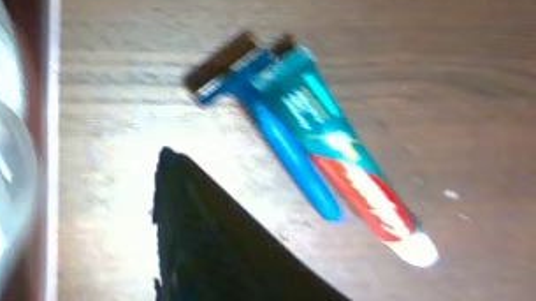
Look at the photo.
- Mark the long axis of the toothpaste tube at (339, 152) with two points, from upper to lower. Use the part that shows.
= (271, 58) and (424, 267)
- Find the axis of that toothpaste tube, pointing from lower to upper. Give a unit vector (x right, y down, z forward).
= (-0.44, -0.65, -0.61)
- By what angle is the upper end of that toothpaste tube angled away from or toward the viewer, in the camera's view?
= Toward the viewer by 42 degrees.
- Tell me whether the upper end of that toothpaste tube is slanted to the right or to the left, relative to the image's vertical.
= To the left.
